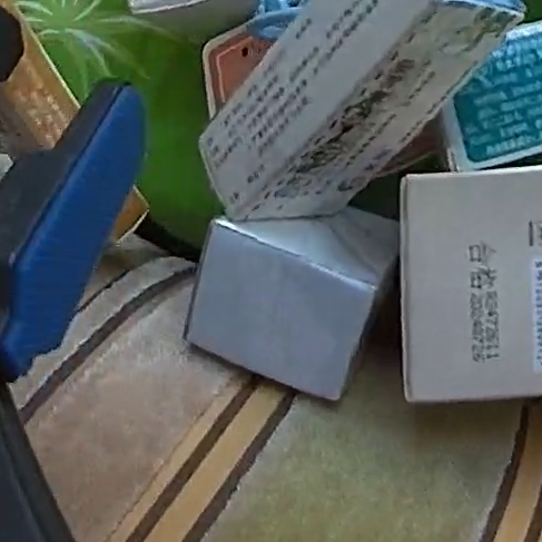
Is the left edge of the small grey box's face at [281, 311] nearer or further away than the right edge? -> further away
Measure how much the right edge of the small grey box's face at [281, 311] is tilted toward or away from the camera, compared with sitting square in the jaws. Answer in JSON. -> {"direction": "toward", "degrees": 14}
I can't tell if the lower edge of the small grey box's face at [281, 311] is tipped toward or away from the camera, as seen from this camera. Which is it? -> away
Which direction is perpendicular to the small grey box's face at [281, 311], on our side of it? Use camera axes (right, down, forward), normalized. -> [-0.35, 0.30, -0.89]
